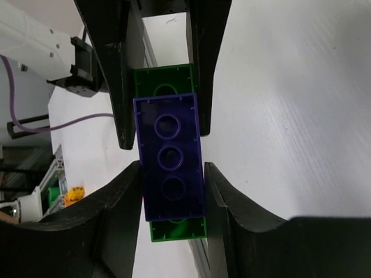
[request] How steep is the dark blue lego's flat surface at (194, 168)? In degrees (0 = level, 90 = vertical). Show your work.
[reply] Normal (right, down, forward): x=0.02, y=0.04, z=-1.00
Up: x=-0.76, y=-0.02, z=-0.65
Result: 51 degrees
